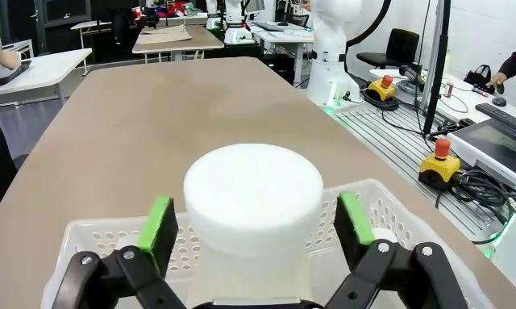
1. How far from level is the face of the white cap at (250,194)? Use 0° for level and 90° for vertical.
2 degrees.
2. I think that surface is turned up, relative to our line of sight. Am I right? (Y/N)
Y
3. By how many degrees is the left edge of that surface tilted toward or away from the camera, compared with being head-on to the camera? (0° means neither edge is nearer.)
Away from the camera by 3 degrees.
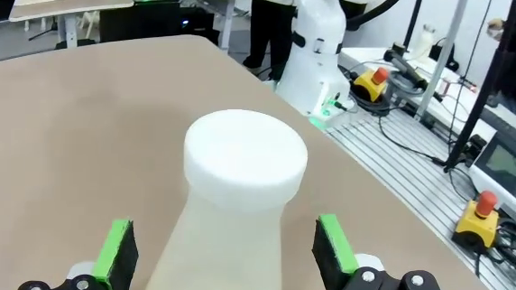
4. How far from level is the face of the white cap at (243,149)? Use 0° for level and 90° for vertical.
1 degree.
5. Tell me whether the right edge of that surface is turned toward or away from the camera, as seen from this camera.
Away from the camera.
